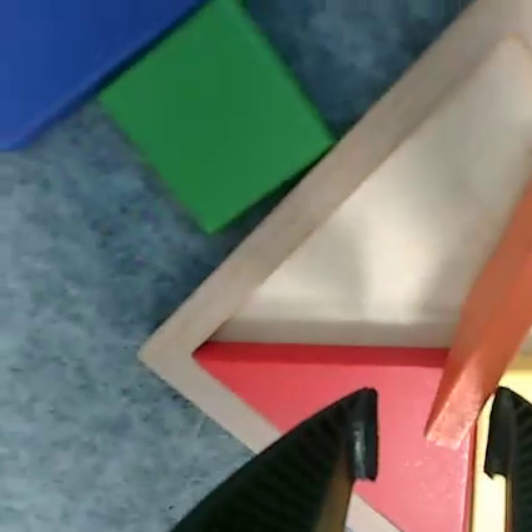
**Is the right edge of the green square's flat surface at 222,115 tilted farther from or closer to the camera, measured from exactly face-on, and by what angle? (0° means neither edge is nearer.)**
closer to the camera by 18°

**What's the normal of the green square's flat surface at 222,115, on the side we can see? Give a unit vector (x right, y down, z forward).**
x=-0.25, y=0.30, z=-0.92

